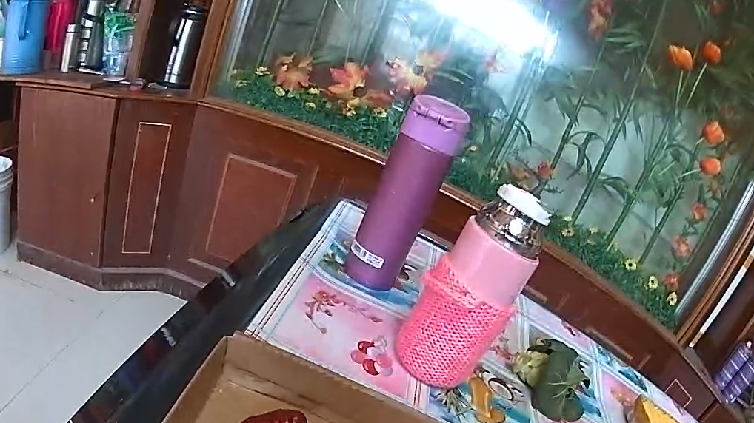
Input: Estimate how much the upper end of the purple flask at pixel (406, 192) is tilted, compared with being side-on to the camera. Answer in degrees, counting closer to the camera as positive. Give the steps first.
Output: Ends: upper (443, 99); lower (366, 286)
Axis, lower to upper (right, down, forward): (0.36, -0.89, -0.29)
Result: 14
